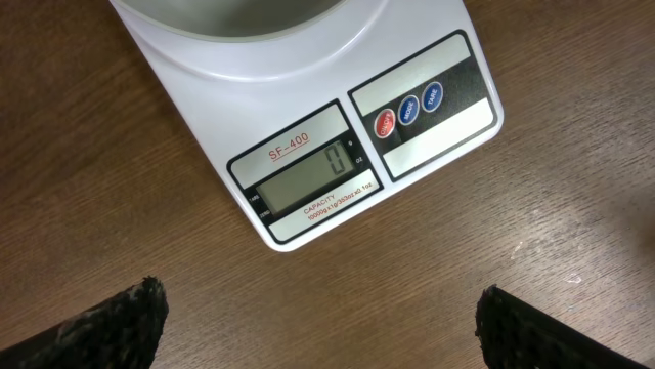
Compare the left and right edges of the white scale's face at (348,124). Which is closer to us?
the left edge
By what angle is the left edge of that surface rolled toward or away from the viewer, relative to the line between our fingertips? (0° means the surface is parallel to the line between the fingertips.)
toward the viewer by 7°
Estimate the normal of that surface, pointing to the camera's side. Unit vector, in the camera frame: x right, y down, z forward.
(0.11, 0.26, -0.96)
